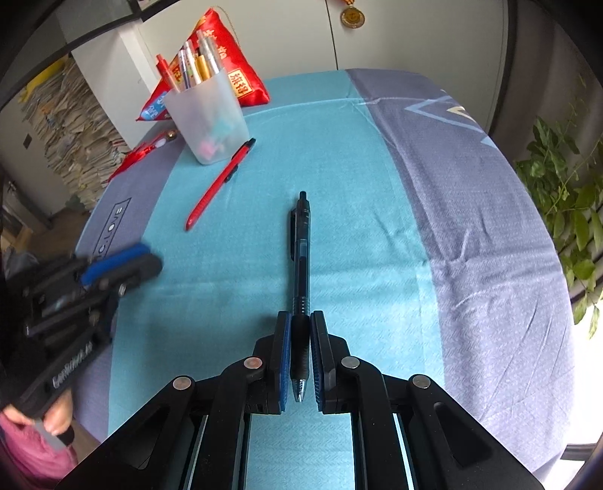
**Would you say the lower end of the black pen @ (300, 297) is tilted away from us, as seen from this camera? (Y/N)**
N

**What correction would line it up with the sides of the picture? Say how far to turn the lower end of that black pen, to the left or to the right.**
0°.

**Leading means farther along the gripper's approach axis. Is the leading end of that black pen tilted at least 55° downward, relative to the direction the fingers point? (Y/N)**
N

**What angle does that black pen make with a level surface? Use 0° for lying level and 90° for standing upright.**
2°.

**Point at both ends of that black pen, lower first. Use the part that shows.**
(301, 401) and (299, 191)

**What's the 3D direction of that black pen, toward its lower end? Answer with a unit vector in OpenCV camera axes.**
[0.01, 0.83, -0.56]

